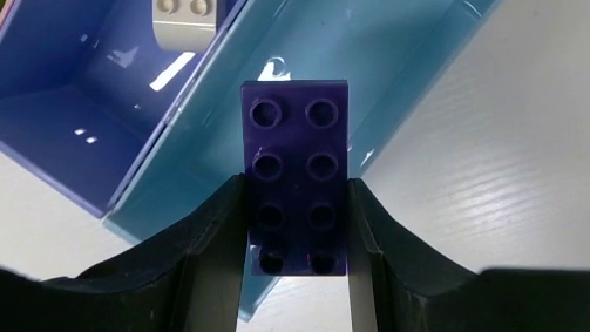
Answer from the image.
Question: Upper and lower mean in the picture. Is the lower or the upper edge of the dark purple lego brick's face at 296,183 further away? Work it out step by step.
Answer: Normal (right, down, forward): x=-0.04, y=0.31, z=-0.95
Result: lower

